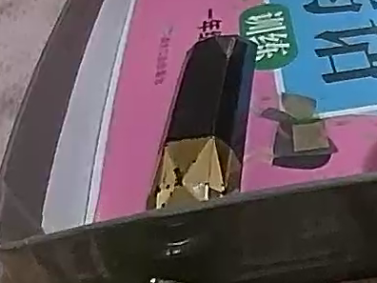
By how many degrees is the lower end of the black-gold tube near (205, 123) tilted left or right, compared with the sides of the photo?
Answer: 10° left
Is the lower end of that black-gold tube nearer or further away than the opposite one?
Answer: nearer
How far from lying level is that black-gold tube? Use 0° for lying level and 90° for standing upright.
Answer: 3°
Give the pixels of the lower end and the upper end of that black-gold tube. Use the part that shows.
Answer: (191, 215) and (223, 32)
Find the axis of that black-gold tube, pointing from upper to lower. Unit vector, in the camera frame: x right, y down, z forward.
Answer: x=-0.10, y=0.63, z=-0.77
